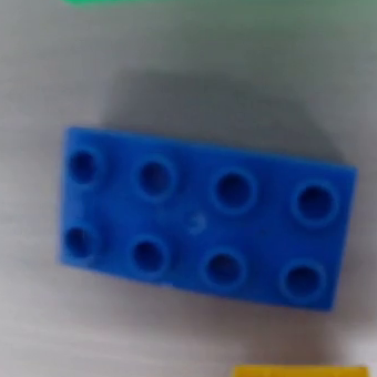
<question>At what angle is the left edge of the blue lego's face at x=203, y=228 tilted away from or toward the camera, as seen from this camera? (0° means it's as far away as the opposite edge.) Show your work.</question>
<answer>Normal (right, down, forward): [-0.20, 0.15, -0.97]
Result: away by 10°</answer>
